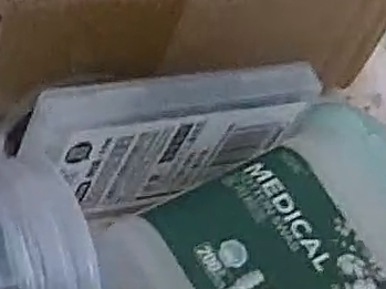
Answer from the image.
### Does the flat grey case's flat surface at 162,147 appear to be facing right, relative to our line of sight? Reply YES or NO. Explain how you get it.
Normal (right, down, forward): (0.41, 0.79, -0.45)
Result: YES

